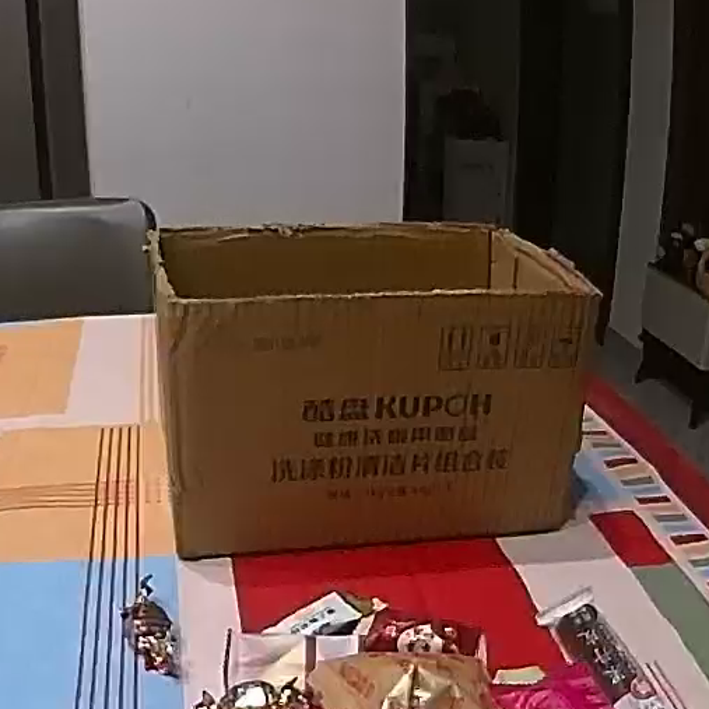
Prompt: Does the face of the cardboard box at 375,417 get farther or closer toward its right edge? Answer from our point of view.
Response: Farther.

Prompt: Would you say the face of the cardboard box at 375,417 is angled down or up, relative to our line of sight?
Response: Down.

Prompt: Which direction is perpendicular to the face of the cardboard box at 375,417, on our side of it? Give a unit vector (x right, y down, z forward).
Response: (0.23, 0.39, -0.89)

